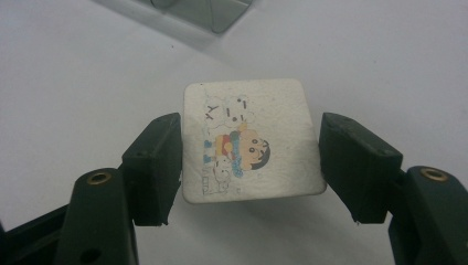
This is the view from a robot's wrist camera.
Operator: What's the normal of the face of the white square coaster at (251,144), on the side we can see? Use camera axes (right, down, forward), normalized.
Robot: [0.01, -0.37, -0.93]
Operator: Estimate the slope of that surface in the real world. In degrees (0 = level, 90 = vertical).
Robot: 9°
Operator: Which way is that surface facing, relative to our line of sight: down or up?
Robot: up
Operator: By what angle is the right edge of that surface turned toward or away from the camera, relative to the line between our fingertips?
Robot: 0°
